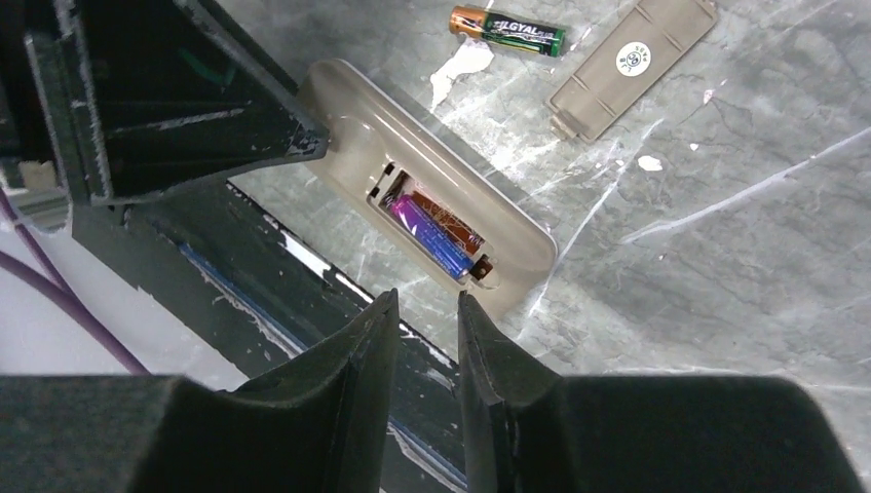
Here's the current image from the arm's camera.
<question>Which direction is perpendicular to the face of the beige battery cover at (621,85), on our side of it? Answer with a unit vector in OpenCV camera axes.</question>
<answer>(-0.34, 0.33, -0.88)</answer>
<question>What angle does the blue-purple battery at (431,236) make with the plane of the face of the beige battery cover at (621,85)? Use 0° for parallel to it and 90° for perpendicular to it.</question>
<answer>15°</answer>
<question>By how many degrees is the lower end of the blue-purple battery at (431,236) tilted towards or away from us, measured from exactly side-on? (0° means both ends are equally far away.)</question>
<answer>17° towards</answer>
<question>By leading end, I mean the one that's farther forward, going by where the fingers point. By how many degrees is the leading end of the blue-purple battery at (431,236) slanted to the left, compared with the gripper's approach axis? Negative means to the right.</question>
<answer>43</answer>
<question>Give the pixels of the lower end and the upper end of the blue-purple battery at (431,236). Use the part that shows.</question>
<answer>(466,274) and (396,198)</answer>
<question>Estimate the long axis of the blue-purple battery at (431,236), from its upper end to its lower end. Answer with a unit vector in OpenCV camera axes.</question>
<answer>(0.65, 0.71, -0.27)</answer>
